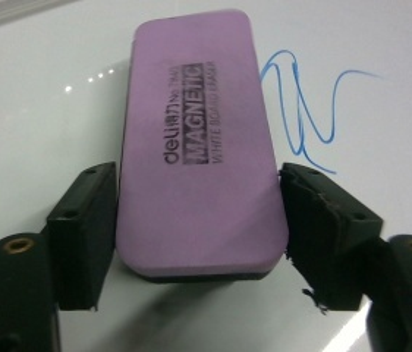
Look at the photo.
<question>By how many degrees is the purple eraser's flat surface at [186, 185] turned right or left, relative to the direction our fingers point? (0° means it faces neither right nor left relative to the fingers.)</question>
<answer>5° left.</answer>
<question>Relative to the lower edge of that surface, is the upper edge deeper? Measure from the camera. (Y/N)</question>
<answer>Y</answer>
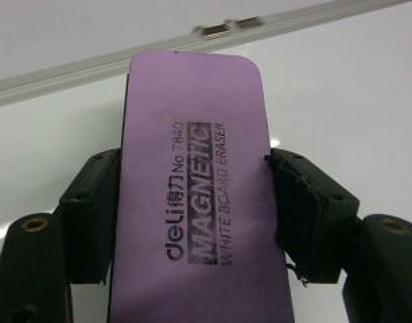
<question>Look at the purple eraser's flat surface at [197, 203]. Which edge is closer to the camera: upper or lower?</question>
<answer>The lower edge.</answer>
